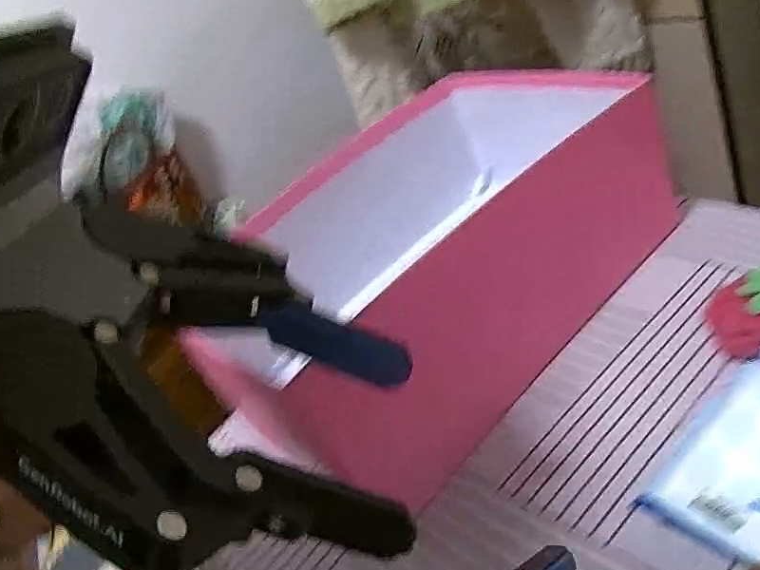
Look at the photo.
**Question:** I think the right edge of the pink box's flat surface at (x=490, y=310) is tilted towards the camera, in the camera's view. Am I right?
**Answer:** no

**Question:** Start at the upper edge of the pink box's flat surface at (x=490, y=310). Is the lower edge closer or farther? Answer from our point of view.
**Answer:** farther

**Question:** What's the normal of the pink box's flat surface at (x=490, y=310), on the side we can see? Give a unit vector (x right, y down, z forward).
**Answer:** [0.55, 0.18, -0.81]

